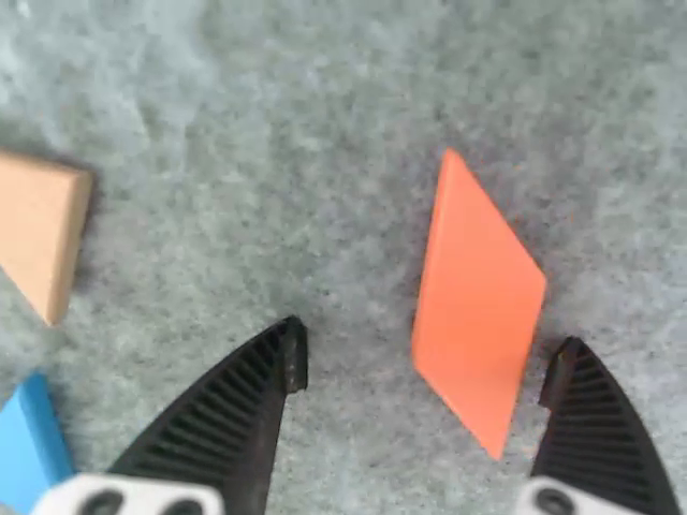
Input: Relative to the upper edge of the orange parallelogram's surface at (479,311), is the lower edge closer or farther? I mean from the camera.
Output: farther
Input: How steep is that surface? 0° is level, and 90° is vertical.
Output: 3 degrees
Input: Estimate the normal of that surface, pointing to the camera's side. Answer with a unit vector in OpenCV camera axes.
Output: (0.01, 0.35, -0.94)
